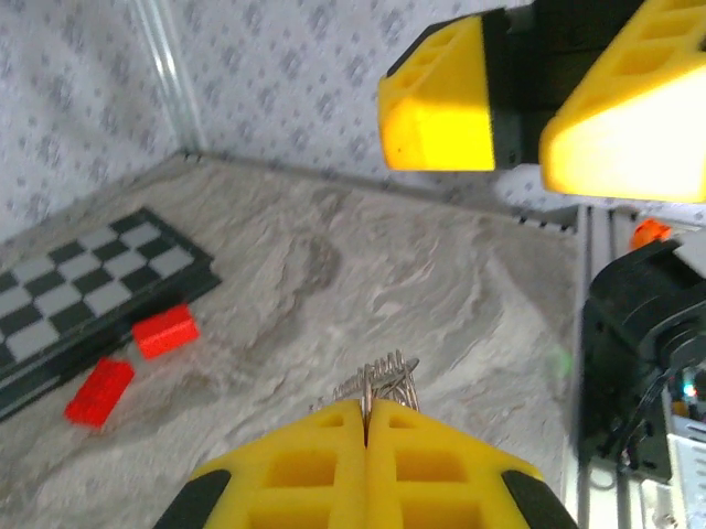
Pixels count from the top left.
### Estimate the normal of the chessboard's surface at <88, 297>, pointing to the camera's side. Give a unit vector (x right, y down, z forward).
(-0.04, -0.75, -0.66)

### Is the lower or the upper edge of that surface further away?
upper

